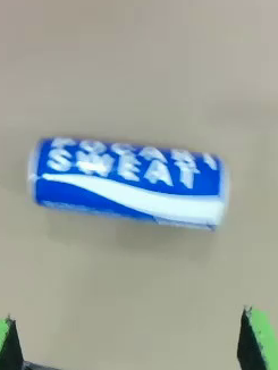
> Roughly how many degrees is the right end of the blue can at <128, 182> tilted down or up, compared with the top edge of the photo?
Down by 7 deg.
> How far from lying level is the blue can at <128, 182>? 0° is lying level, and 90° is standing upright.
0 deg.
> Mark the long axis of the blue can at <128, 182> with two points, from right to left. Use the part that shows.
<228, 194> and <28, 169>
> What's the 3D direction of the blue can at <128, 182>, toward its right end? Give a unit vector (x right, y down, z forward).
x=0.99, y=0.12, z=0.01
